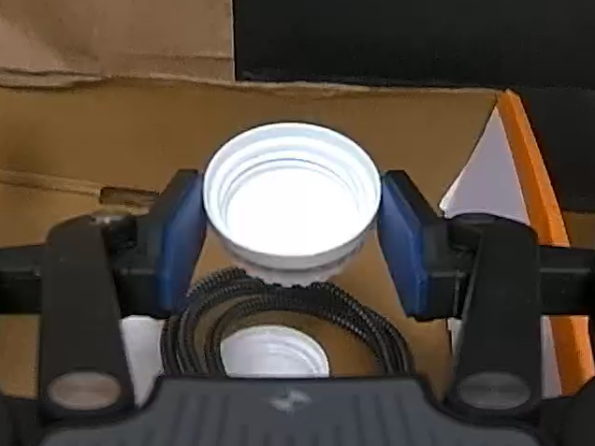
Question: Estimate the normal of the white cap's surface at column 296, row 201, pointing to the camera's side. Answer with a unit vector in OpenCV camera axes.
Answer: [0.05, -0.60, -0.80]

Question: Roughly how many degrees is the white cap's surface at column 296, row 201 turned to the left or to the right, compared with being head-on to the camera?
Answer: 4 deg to the right

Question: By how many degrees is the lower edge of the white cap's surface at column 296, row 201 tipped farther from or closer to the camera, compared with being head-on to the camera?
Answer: 39 deg closer to the camera

